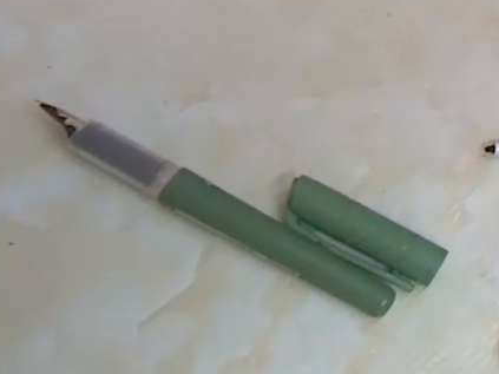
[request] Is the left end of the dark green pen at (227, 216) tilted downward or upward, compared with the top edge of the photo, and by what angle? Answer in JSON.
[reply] {"direction": "up", "degrees": 29}
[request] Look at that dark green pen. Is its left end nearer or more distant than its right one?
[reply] more distant
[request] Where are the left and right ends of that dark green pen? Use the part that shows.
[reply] (36, 109) and (390, 306)
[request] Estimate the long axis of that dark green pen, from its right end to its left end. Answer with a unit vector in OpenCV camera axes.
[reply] x=-0.82, y=-0.55, z=0.18
